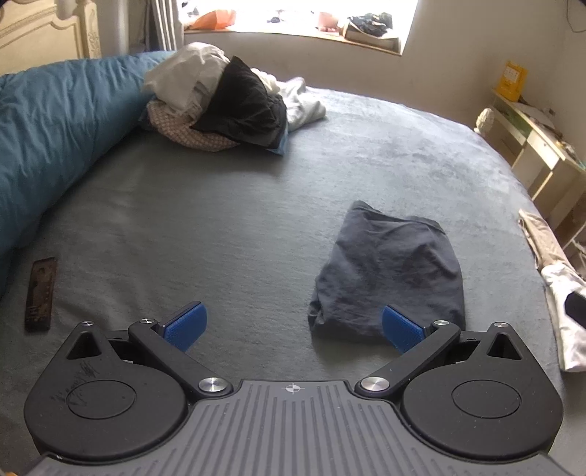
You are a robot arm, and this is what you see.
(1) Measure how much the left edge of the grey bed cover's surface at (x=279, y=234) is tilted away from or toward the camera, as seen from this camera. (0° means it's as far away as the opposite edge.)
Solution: Toward by 4°.
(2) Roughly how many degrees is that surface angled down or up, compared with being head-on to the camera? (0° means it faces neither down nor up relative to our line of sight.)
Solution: Up by 39°.
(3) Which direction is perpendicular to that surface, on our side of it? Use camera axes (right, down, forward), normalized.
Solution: (0.10, -0.62, -0.78)
